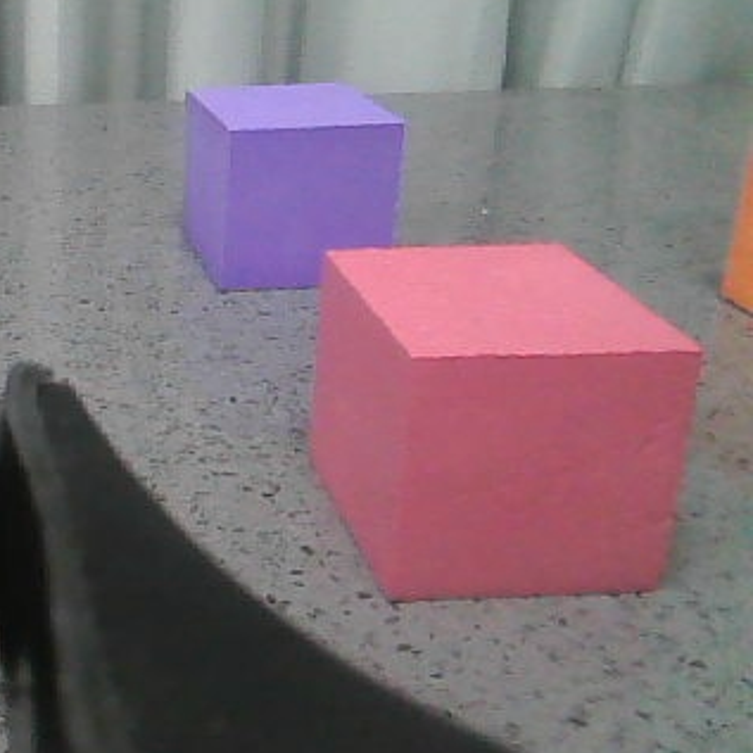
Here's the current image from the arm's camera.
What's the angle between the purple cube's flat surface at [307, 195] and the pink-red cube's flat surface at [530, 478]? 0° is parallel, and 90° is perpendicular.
4°
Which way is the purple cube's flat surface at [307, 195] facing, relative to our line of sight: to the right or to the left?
to the right
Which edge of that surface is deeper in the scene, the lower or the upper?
the lower edge
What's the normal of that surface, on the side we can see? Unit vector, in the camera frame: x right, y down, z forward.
[0.35, 0.47, -0.81]
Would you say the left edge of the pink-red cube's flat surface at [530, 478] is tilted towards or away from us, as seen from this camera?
towards us
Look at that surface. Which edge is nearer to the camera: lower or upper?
the upper edge
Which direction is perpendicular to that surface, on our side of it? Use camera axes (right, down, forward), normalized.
[0.28, 0.46, -0.84]
